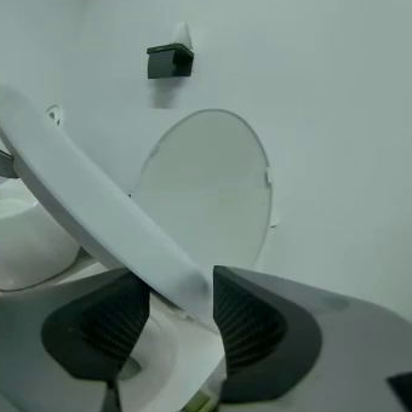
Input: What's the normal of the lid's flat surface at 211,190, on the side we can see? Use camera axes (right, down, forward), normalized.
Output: [-0.39, 0.03, -0.92]
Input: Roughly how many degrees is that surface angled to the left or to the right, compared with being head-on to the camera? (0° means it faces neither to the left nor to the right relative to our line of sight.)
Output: 21 degrees left
